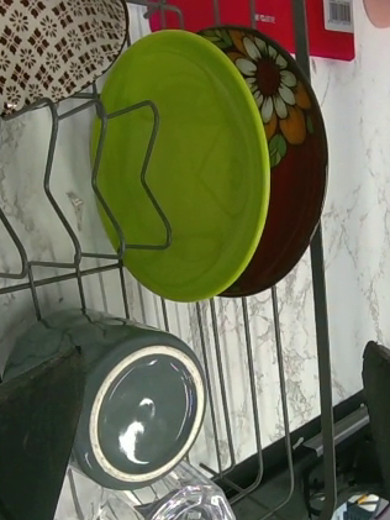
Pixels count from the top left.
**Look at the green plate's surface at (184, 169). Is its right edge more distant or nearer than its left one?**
nearer

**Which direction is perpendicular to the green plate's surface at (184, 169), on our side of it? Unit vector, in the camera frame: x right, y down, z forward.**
[-0.70, 0.16, -0.70]

